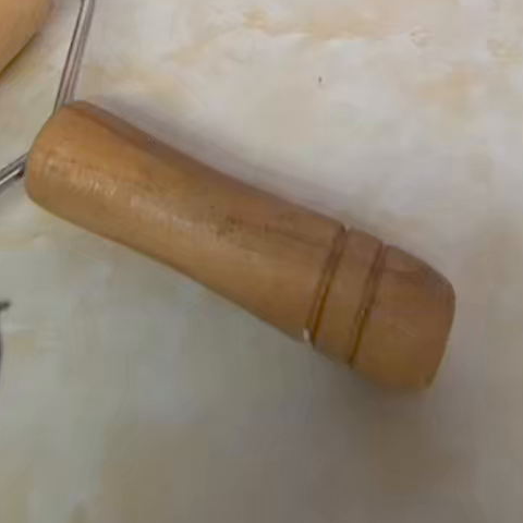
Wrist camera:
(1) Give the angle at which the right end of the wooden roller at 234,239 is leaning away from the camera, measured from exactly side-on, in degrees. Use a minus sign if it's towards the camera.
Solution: -8
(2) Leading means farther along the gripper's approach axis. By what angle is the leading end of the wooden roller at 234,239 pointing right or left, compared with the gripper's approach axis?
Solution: 70° left.
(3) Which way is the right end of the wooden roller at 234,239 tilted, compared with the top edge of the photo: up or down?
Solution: Down.
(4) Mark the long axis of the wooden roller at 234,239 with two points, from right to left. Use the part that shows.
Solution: 446,342 and 35,141
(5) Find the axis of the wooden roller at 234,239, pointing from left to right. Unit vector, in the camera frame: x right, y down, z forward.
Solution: (0.92, 0.39, -0.10)
